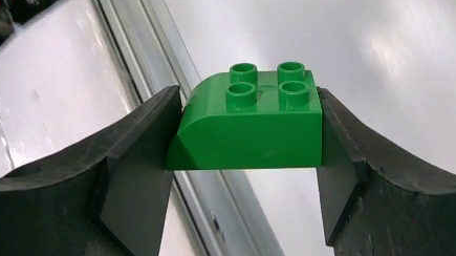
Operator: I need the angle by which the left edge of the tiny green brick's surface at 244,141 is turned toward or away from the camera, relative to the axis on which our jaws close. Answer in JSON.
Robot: {"direction": "away", "degrees": 1}
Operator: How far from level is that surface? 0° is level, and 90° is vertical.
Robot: 29 deg.
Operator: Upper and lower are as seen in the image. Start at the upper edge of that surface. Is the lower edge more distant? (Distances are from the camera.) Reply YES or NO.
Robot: YES
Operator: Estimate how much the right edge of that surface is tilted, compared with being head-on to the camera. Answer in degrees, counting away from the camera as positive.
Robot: -4
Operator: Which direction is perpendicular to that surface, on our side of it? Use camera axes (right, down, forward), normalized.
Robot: [-0.09, 0.45, -0.89]
